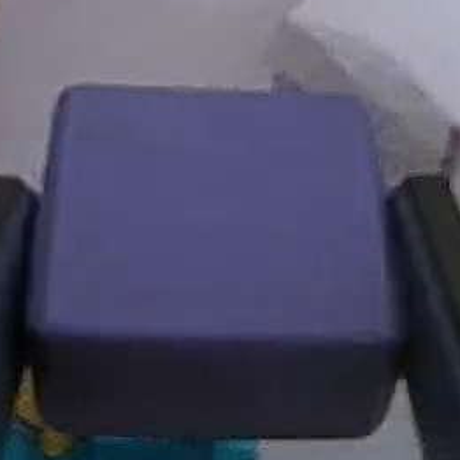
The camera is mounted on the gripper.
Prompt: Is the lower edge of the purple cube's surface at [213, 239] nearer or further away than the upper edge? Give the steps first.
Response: Normal (right, down, forward): (0.03, -0.61, -0.79)
Result: Nearer

